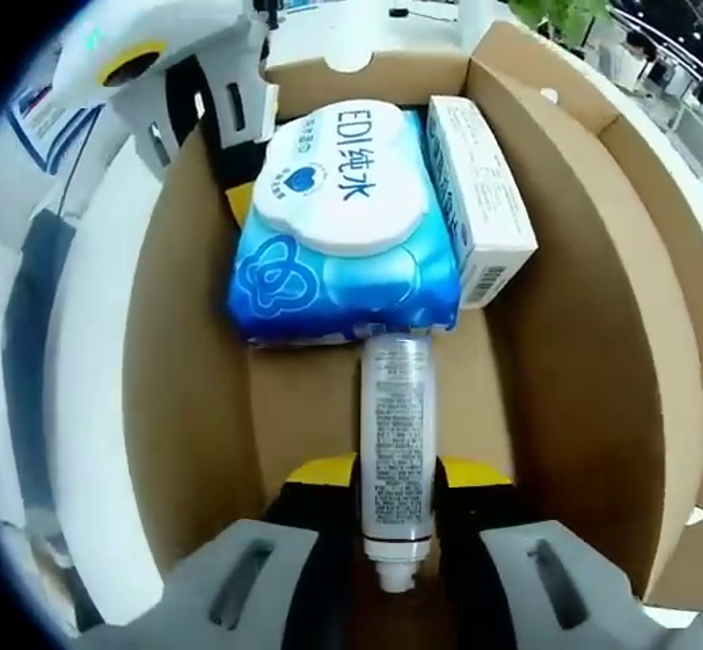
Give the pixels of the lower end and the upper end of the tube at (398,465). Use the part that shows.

(393,592) and (401,335)

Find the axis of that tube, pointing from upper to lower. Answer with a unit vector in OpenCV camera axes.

[-0.05, 0.97, -0.25]

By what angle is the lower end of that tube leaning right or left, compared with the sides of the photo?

2 degrees left

